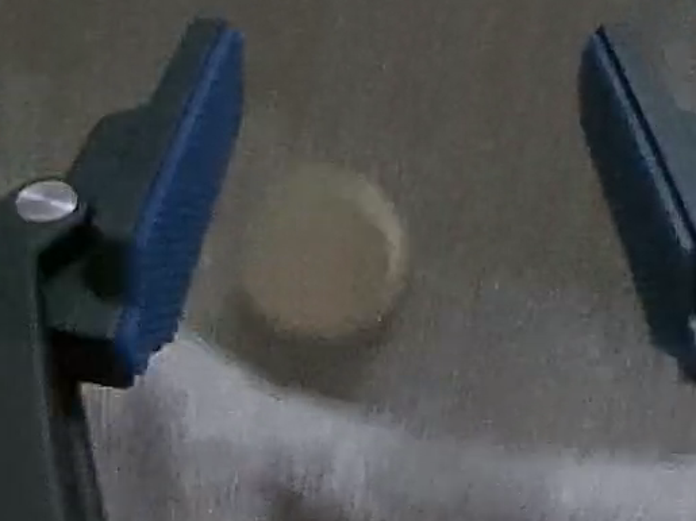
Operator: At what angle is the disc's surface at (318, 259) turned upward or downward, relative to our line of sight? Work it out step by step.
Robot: Normal (right, down, forward): (-0.36, -0.06, -0.93)
Result: Up by 4 deg.
